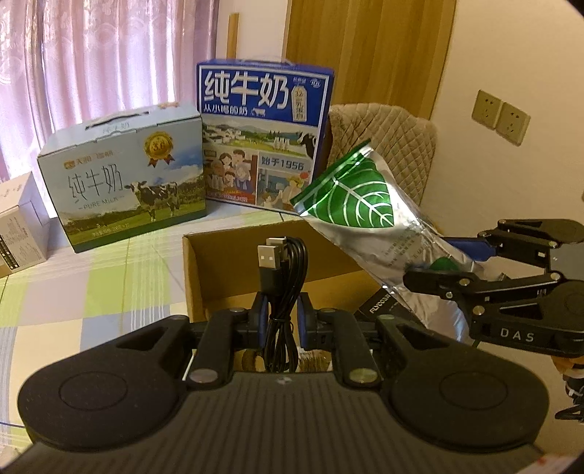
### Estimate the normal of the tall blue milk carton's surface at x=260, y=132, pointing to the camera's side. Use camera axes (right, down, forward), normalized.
x=-0.15, y=0.64, z=-0.75

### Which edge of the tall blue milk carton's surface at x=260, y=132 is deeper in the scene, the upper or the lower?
The lower edge

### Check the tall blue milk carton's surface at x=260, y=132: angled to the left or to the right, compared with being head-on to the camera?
To the left

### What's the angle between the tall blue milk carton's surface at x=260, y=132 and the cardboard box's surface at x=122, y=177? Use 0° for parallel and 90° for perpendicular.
40 degrees

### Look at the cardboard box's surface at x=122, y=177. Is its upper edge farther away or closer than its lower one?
Closer

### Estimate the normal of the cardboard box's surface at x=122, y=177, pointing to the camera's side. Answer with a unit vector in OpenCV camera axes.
x=0.51, y=0.63, z=-0.59

